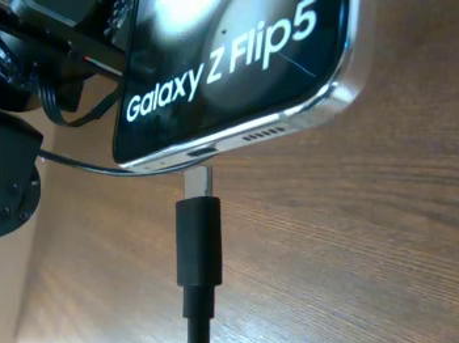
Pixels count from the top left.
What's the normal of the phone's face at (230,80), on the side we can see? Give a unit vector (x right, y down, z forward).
x=-0.69, y=-0.21, z=-0.69
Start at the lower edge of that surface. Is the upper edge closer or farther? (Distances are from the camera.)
farther
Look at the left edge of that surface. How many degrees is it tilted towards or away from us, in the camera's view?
47 degrees away
